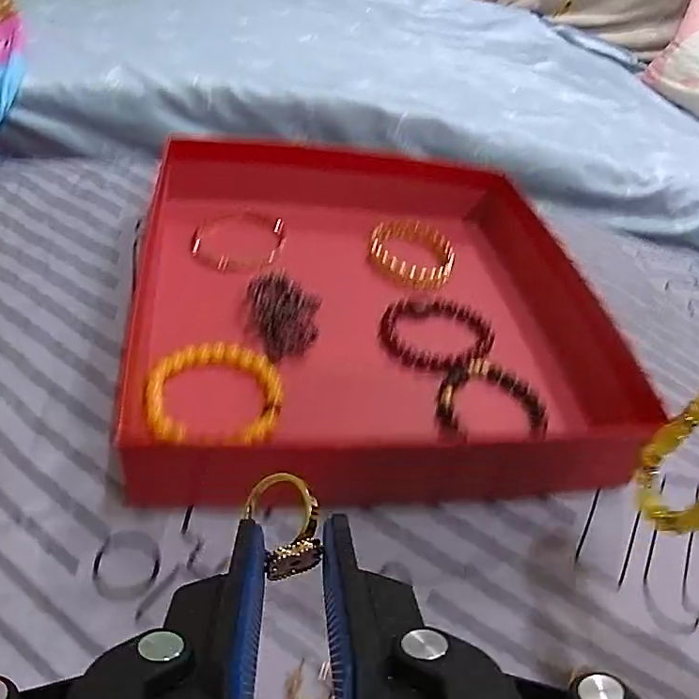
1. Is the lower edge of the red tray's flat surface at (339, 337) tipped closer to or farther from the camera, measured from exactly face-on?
Closer.
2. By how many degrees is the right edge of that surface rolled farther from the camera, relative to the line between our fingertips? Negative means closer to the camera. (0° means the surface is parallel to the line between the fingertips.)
7
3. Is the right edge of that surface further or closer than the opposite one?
Further.
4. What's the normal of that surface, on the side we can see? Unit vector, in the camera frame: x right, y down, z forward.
x=0.21, y=-0.70, z=-0.68
